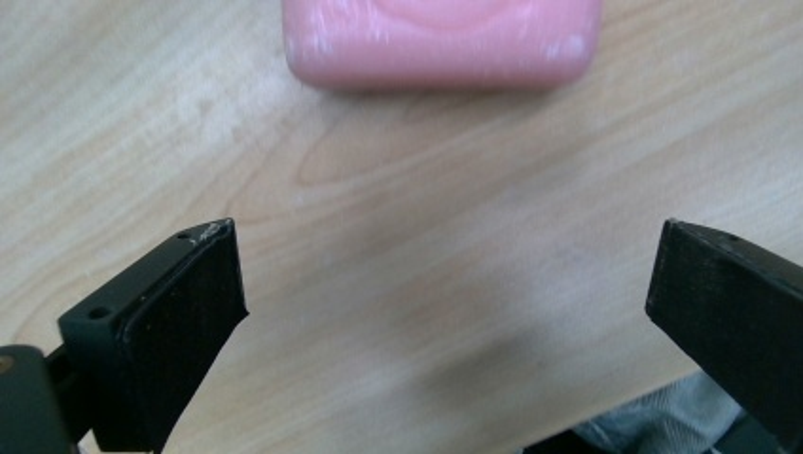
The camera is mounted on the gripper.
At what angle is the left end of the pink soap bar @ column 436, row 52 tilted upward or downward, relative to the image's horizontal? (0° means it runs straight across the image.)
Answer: 0°
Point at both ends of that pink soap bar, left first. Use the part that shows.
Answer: column 285, row 52 and column 594, row 53
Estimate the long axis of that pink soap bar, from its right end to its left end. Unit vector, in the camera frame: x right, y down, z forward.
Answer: (-1.00, -0.01, 0.02)
